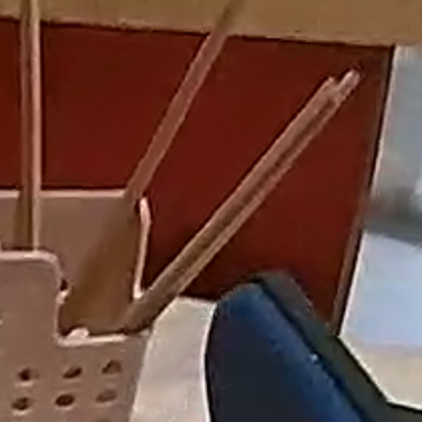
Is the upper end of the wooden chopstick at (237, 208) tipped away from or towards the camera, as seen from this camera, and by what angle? 31 degrees towards
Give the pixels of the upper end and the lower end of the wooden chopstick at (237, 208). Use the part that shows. (352, 69) and (116, 342)
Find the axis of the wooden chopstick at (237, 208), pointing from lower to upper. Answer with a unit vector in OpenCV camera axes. (0.56, -0.64, -0.52)
